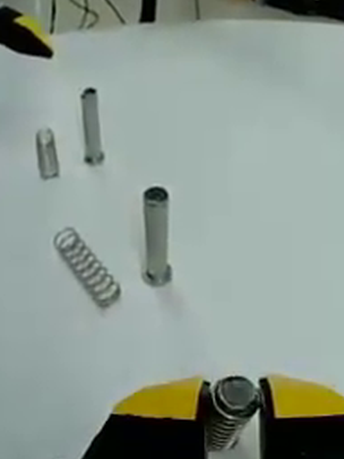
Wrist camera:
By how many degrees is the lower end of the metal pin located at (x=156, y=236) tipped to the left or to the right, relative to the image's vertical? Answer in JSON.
{"direction": "right", "degrees": 1}
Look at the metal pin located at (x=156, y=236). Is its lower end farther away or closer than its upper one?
Farther away.
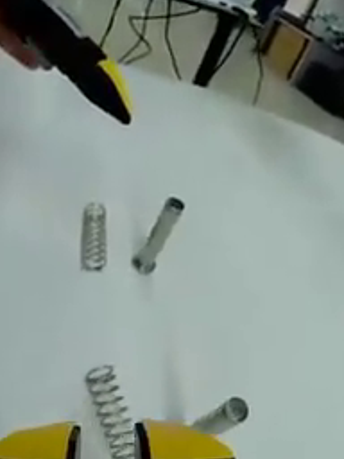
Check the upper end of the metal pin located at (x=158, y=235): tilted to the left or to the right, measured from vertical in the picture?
Right.
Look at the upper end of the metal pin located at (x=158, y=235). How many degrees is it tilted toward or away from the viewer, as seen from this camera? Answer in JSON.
{"direction": "toward", "degrees": 41}
